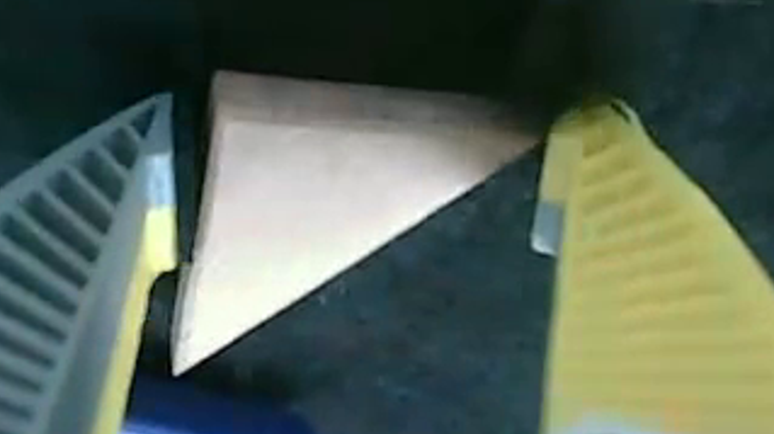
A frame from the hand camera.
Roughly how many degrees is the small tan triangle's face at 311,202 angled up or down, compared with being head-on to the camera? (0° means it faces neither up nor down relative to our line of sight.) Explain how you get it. Normal (right, down, forward): x=0.19, y=0.65, z=-0.74
Result: 40 deg down
